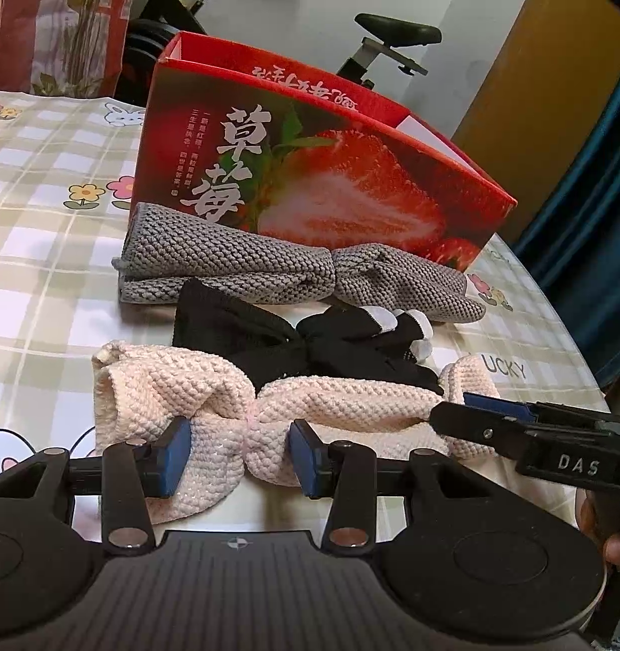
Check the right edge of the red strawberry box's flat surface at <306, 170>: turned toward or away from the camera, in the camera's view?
away
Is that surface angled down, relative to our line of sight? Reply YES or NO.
YES
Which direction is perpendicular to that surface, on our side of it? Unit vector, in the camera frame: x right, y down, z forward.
x=0.20, y=0.75, z=-0.63
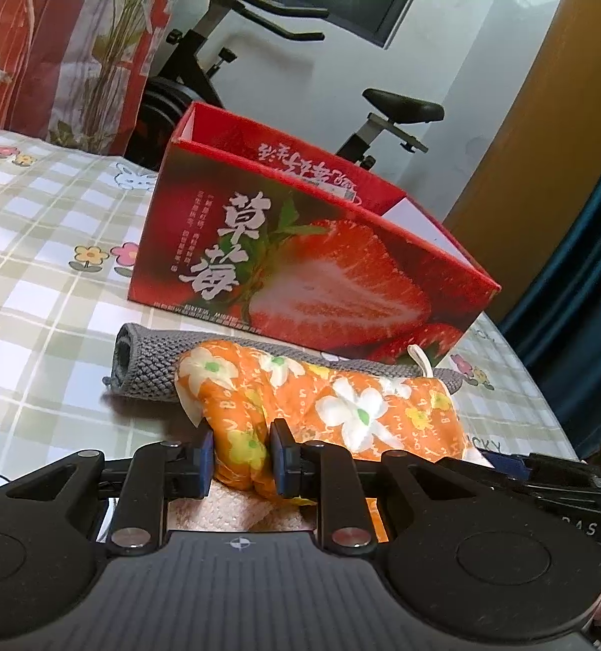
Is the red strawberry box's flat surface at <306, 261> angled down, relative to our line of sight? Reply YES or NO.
YES
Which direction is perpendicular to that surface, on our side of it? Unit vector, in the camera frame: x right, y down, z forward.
x=0.17, y=0.64, z=-0.75
